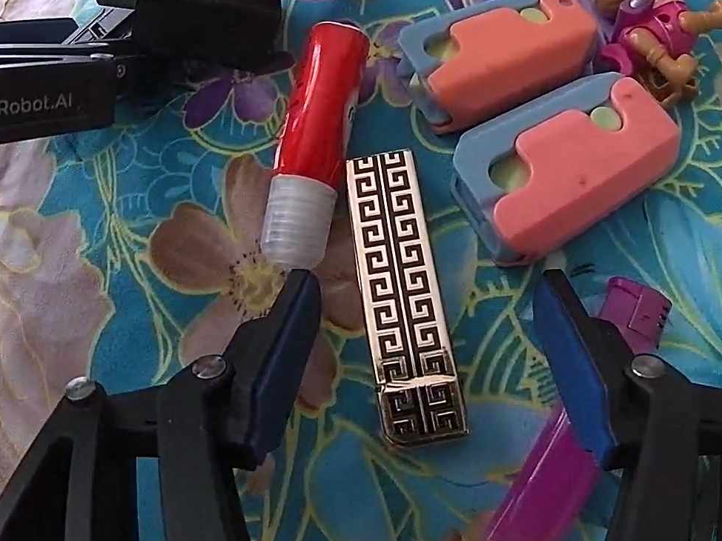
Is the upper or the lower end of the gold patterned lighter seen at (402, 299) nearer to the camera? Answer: lower
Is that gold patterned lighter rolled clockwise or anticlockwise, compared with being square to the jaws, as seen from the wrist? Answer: anticlockwise
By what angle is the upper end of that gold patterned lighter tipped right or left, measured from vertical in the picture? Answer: left by 9°
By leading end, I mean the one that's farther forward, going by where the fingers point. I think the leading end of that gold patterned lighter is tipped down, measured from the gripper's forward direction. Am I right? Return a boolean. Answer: false
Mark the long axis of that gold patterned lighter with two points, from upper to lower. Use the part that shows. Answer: (380, 153) and (427, 443)
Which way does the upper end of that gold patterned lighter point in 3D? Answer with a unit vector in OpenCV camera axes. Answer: x=-0.12, y=-0.95, z=0.30
